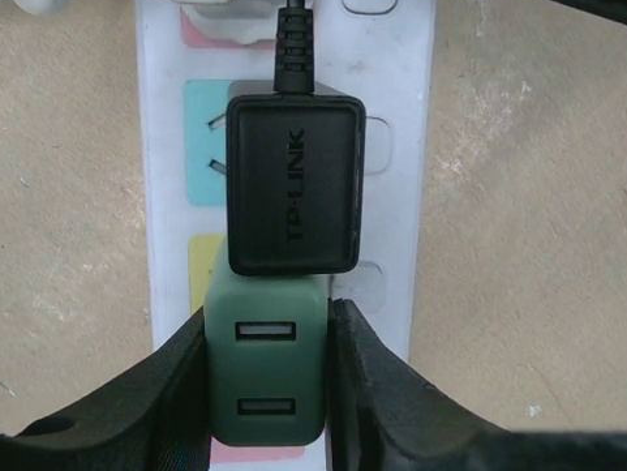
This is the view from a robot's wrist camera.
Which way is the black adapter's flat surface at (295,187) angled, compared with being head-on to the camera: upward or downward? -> Down
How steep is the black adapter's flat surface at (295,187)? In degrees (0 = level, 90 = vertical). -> 3°
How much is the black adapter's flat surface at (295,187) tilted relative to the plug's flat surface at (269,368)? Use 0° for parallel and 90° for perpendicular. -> 2°
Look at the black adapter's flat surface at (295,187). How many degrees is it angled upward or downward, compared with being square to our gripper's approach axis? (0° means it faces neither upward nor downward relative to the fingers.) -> Up by 35°
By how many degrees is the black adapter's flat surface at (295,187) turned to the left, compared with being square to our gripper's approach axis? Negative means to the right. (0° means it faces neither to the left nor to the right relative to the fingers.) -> -7
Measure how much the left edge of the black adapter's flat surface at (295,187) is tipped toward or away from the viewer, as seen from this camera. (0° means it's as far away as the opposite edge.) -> Toward by 5°
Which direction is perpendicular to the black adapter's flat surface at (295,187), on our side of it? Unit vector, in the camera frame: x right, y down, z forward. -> [0.11, 0.26, -0.96]
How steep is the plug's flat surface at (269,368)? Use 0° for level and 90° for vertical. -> 4°
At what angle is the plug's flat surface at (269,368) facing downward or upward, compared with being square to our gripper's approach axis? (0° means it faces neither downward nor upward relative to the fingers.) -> Up by 36°
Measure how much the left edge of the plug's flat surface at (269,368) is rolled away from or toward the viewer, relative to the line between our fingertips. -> Toward by 4°
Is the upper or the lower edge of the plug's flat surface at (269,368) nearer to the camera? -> Upper
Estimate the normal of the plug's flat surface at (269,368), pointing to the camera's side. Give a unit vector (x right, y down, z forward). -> [0.08, 0.25, -0.96]
